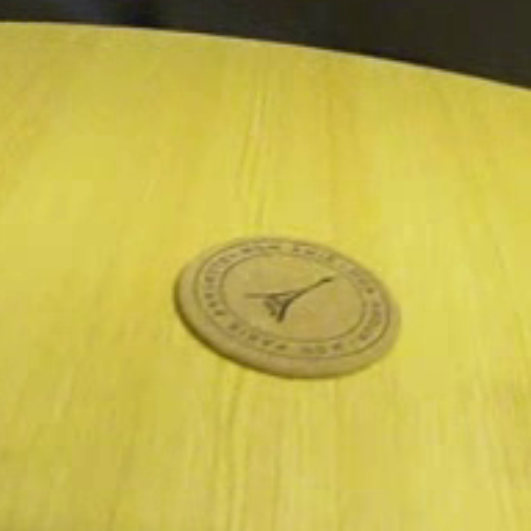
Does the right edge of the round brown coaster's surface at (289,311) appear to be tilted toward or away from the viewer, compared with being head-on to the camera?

away

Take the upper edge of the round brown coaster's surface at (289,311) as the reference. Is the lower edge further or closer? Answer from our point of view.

closer

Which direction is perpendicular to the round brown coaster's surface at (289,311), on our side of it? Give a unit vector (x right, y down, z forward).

[0.18, -0.81, -0.56]

